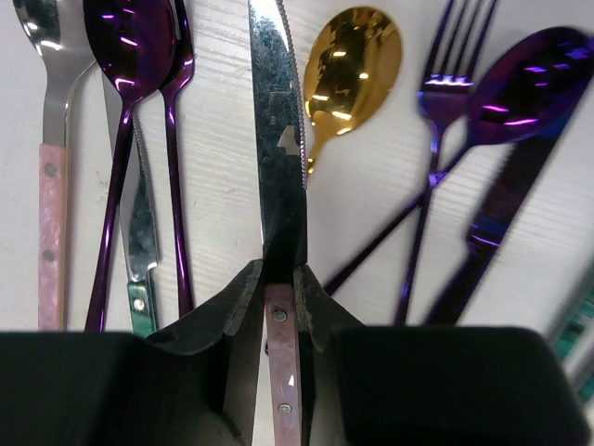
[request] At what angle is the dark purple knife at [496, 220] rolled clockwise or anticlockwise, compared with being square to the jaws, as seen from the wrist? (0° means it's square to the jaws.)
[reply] Clockwise by 24°
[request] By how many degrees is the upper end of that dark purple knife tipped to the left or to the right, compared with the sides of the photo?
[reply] Right by 28°
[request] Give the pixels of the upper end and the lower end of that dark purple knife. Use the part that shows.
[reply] [565, 91] and [437, 330]
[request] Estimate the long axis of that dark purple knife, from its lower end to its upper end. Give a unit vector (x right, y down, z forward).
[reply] [0.35, -0.91, -0.23]
